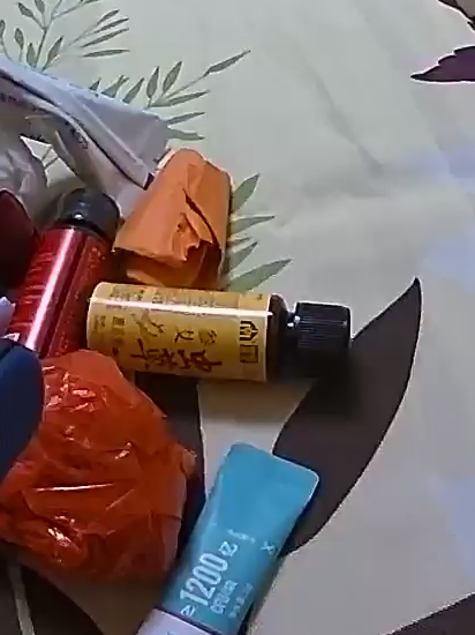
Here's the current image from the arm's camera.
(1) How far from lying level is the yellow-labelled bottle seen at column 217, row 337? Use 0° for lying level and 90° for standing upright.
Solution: 5 deg
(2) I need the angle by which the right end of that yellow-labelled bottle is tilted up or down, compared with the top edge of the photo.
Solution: down by 6 deg
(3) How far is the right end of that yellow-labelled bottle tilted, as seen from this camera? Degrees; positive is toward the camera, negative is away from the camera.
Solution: 6
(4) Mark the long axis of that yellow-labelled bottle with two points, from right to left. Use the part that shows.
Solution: column 349, row 349 and column 86, row 320
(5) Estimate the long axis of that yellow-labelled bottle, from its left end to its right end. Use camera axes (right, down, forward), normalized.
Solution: (0.99, 0.10, -0.07)
